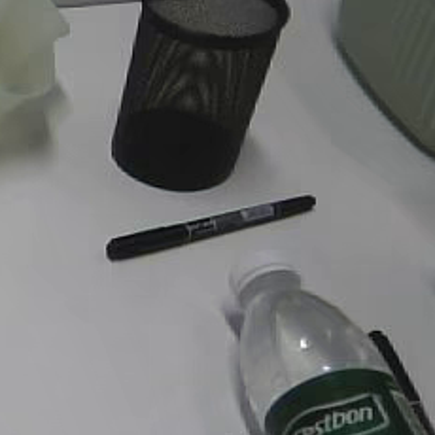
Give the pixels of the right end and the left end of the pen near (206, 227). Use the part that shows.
(315, 201) and (106, 252)
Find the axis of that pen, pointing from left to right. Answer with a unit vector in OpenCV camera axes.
[0.81, -0.18, 0.56]
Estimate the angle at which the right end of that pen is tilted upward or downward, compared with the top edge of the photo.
14 degrees upward
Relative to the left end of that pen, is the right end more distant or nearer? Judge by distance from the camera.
more distant
